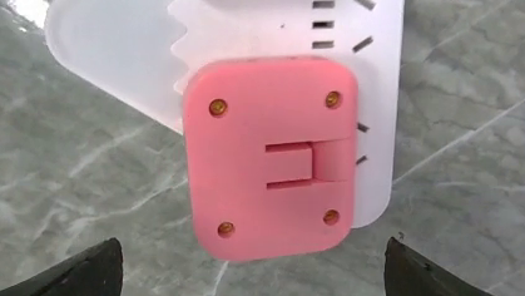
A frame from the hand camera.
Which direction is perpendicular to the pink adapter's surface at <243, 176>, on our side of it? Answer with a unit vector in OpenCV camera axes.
(0.15, 0.27, -0.95)
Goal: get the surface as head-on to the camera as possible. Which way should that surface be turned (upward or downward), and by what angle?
turn it 19° upward
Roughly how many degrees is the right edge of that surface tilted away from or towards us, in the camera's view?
7° away from us
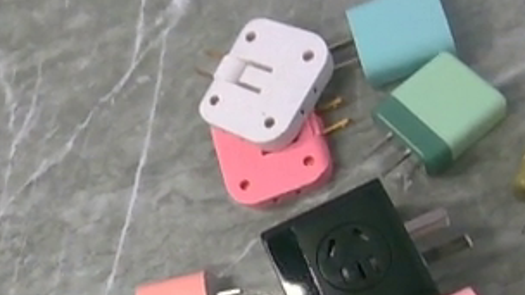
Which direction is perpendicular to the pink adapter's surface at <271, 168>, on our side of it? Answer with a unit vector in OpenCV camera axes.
(-0.29, -0.29, -0.91)
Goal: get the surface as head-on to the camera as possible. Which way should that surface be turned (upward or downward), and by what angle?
turn it 16° downward
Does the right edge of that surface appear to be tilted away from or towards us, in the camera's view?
towards us
